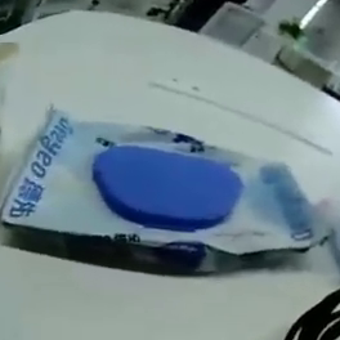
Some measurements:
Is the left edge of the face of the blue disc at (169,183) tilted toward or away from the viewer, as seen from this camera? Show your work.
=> Normal (right, down, forward): x=0.25, y=-0.78, z=-0.57
Result: Toward the viewer.
